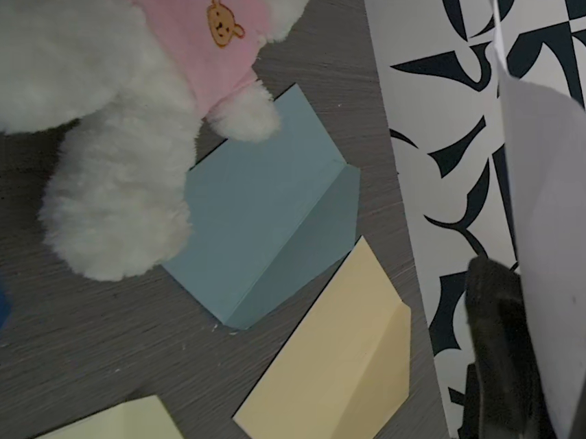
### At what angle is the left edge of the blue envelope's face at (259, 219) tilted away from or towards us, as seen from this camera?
45° towards

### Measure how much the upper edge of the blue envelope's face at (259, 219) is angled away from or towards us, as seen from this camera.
12° away

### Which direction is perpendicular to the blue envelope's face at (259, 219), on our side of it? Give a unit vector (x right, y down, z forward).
[0.73, -0.15, -0.67]

